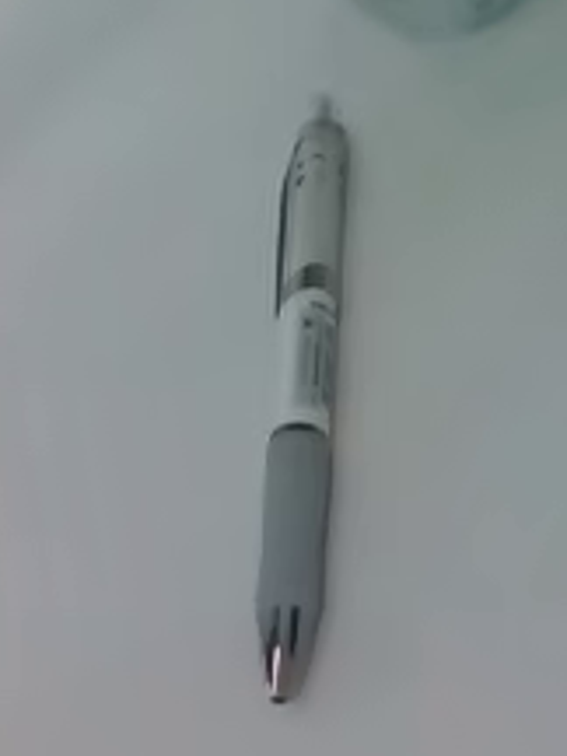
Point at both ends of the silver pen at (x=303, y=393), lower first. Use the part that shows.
(x=285, y=701) and (x=319, y=99)

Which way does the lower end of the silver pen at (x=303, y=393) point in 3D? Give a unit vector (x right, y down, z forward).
x=-0.04, y=0.79, z=-0.61

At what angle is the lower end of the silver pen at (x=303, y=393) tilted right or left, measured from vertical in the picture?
3° left.

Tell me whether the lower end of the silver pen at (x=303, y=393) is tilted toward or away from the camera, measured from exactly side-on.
Toward the camera.

